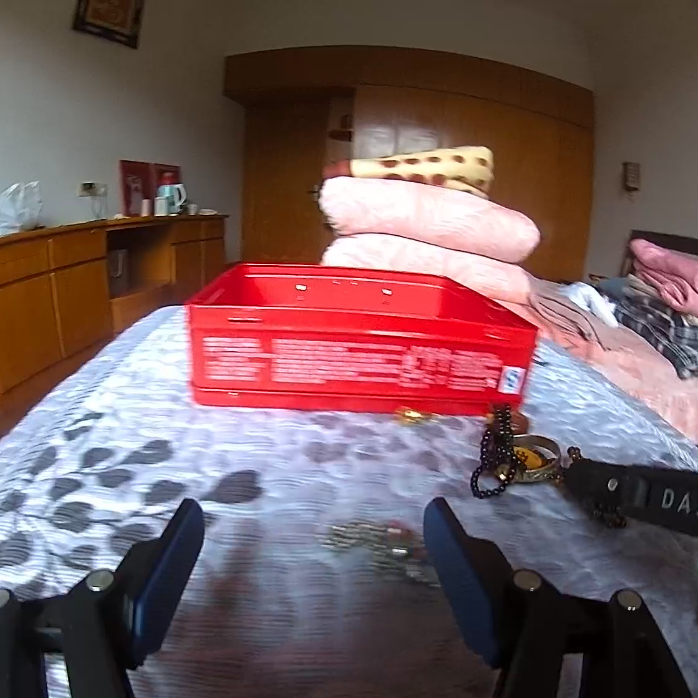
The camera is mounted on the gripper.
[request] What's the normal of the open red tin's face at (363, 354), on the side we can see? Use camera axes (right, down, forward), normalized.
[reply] [0.10, 0.32, -0.94]
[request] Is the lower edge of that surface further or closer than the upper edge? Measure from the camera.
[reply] further
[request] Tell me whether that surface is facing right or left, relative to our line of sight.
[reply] right
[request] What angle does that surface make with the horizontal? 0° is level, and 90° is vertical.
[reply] 90°
